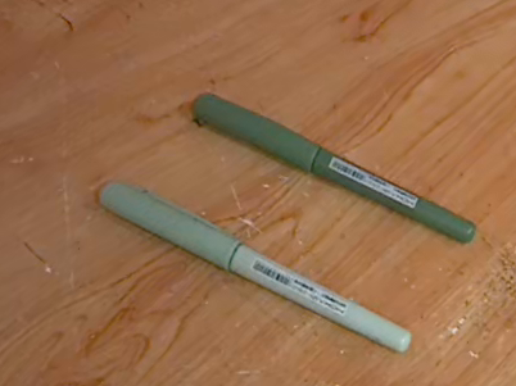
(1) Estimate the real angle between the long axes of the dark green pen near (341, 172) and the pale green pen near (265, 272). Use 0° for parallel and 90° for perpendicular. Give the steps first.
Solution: Ends: right (474, 235); left (193, 101)
Axis, left to right (right, down, forward): x=0.89, y=0.39, z=-0.25
Other ends: right (409, 346); left (102, 188)
Other axis, left to right: x=0.87, y=0.43, z=-0.25
Result: 3 degrees.
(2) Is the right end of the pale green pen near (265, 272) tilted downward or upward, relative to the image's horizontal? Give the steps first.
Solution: Ends: right (409, 346); left (102, 188)
Result: Downward.
